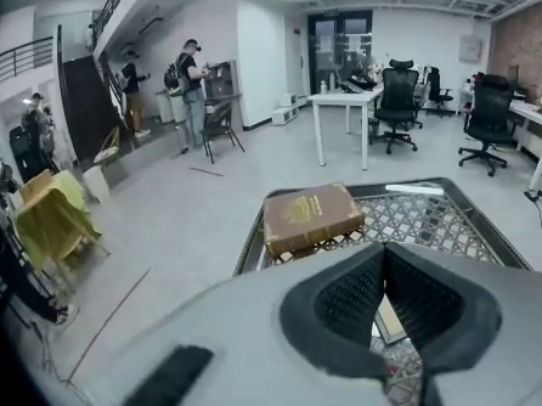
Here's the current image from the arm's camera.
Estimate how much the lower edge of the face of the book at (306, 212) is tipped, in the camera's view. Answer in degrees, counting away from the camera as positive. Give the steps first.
Normal (right, down, forward): [-0.25, -0.75, -0.61]
Result: -46
